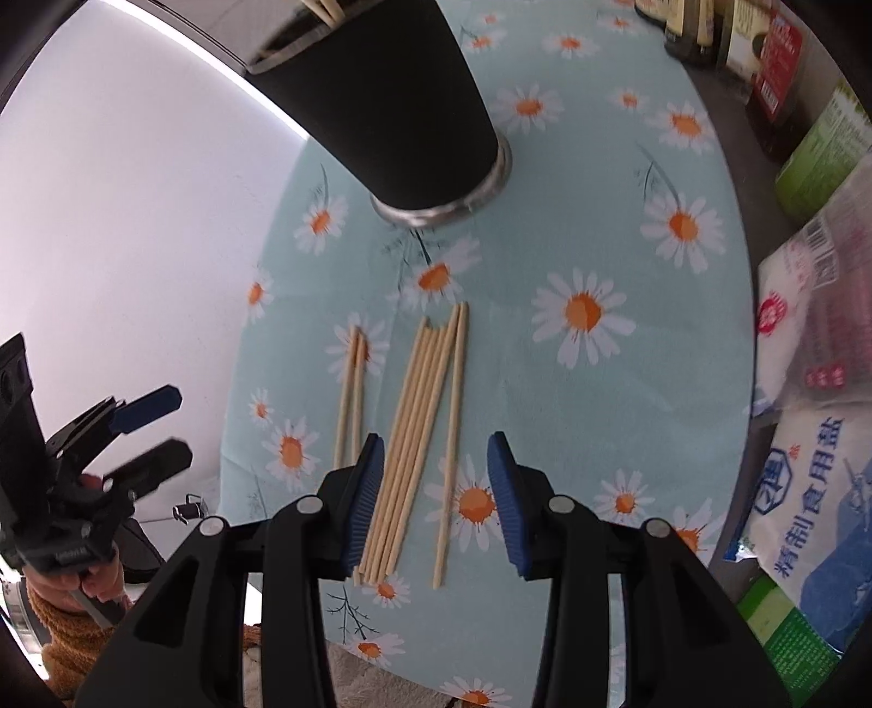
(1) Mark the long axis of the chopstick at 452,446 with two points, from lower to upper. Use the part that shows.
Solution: 437,589 and 463,302
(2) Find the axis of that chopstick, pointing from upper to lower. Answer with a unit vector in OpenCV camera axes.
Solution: x=-0.08, y=0.99, z=-0.11
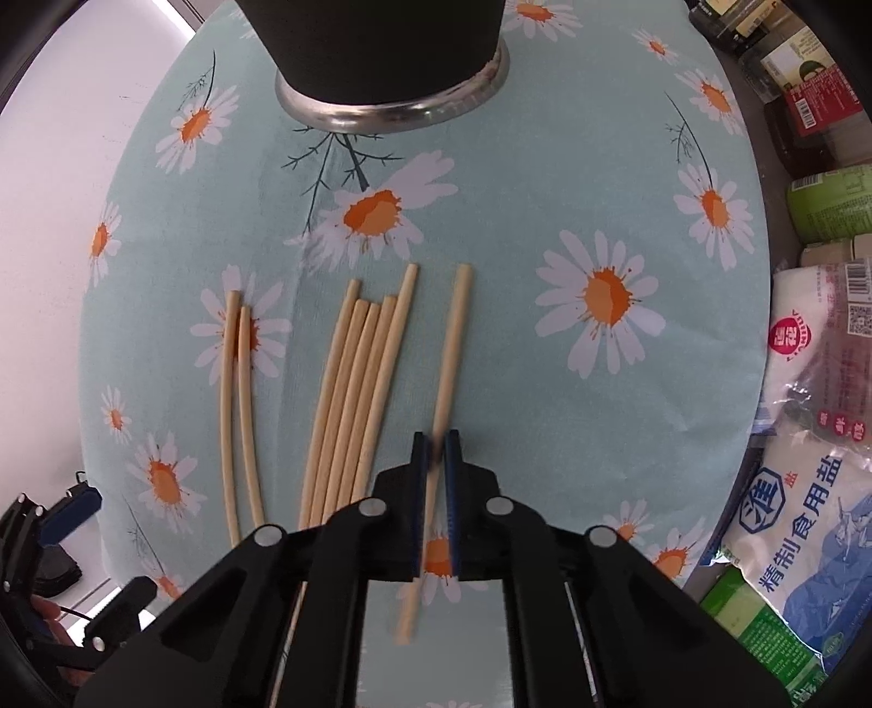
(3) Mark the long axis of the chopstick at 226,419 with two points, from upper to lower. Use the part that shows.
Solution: 235,290 and 236,547
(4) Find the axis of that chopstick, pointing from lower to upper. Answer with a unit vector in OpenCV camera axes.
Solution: x=0.14, y=-0.99, z=-0.05
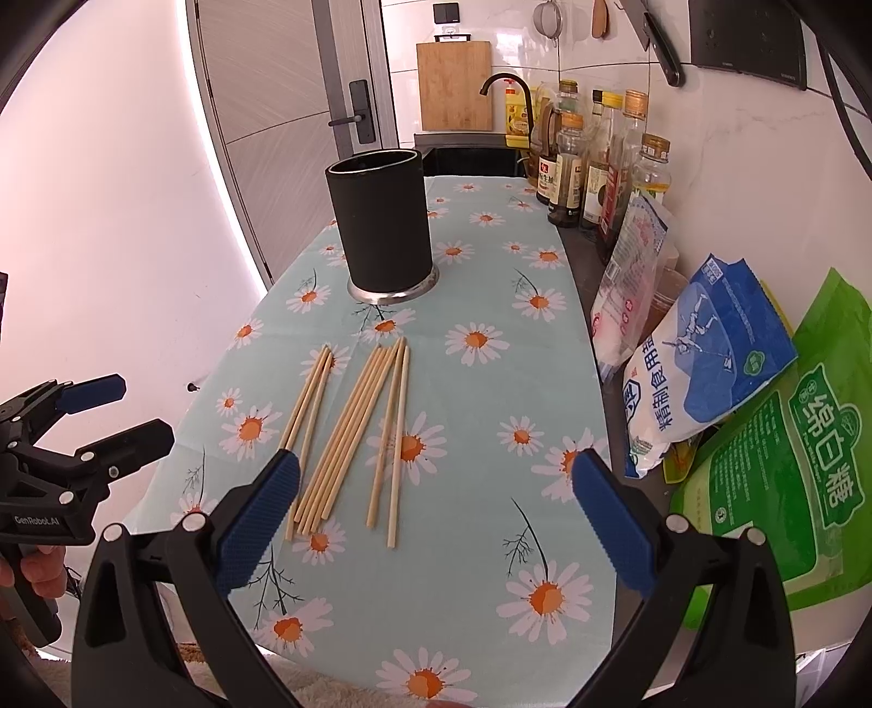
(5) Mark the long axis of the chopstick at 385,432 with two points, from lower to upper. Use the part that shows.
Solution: 370,528 and 403,337
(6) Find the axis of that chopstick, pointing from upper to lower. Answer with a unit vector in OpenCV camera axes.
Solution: x=-0.07, y=0.73, z=-0.68
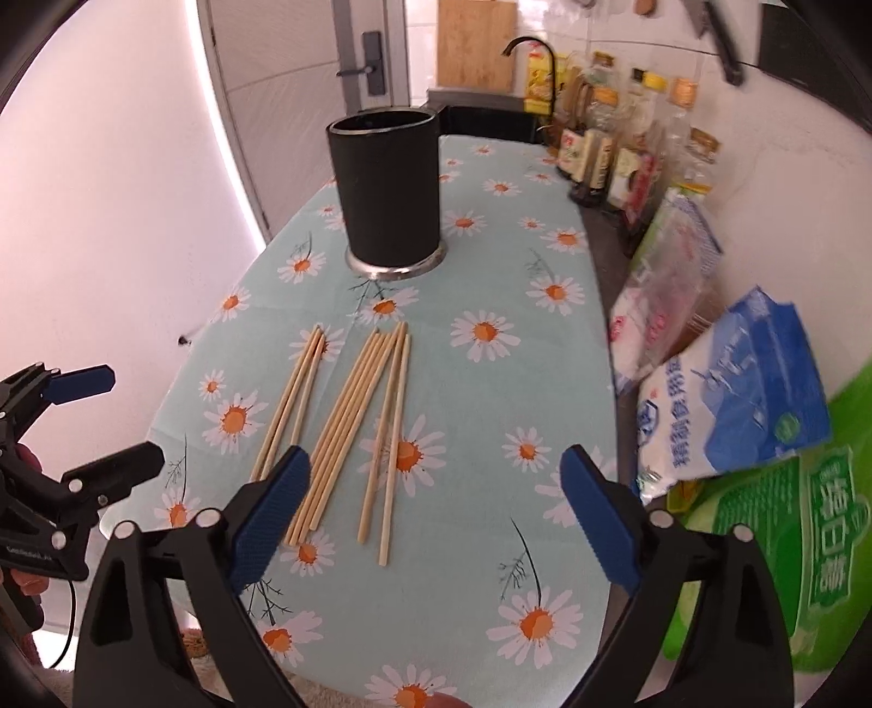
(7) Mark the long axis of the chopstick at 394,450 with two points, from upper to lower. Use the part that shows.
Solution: 408,333 and 382,566
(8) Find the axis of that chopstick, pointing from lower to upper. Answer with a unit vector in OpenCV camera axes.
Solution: x=0.05, y=-0.82, z=0.57
